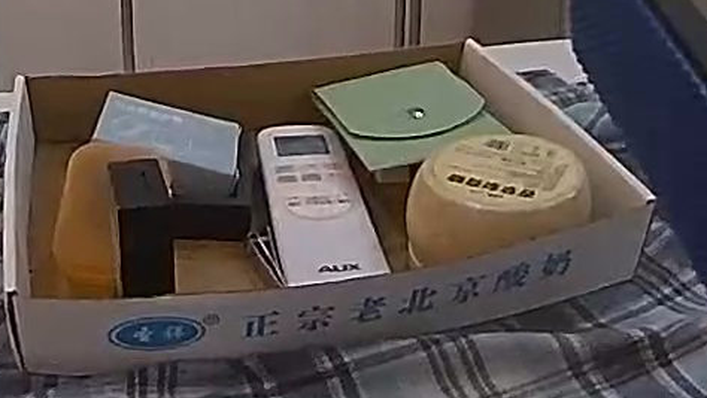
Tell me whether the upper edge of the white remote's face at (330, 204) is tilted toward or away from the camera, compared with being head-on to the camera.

away from the camera

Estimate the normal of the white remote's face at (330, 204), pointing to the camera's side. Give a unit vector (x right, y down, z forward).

[0.03, -0.82, -0.57]

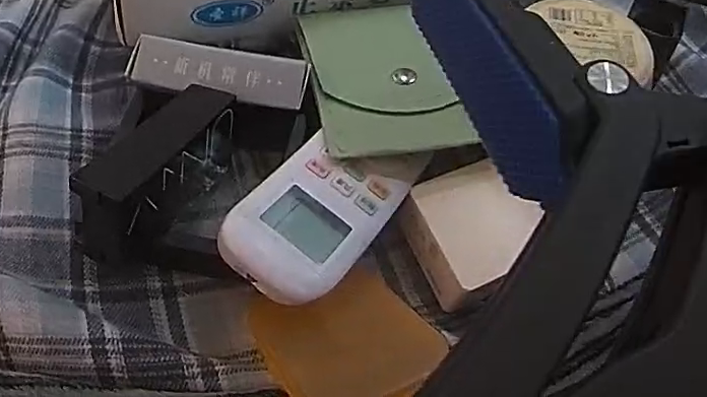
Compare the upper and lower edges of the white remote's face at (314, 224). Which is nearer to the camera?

the lower edge

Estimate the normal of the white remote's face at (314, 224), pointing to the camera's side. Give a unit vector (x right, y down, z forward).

[0.46, -0.51, -0.73]

